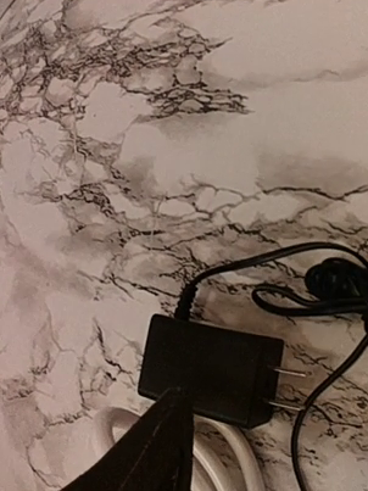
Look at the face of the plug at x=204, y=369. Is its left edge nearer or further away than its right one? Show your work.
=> Normal (right, down, forward): [-0.52, -0.28, -0.81]
Result: further away
